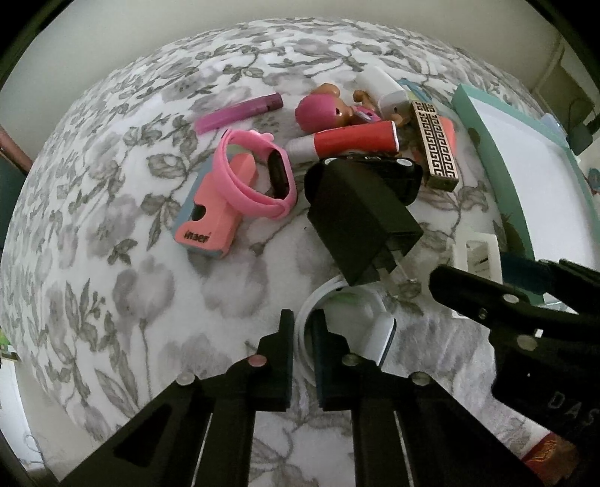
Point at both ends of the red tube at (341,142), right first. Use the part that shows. (397,134) and (286,154)
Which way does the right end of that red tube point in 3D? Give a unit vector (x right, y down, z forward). x=0.88, y=-0.05, z=-0.47
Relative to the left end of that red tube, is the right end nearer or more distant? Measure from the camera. nearer
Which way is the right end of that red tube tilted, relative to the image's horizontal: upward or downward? up
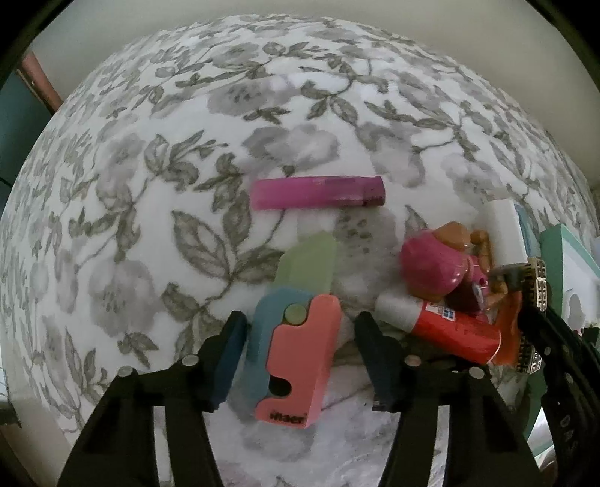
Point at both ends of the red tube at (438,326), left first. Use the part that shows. (377,299) and (497,351)
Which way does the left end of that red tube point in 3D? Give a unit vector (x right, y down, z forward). x=-0.80, y=-0.31, z=0.51
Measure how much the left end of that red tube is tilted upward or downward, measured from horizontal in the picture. 23 deg up
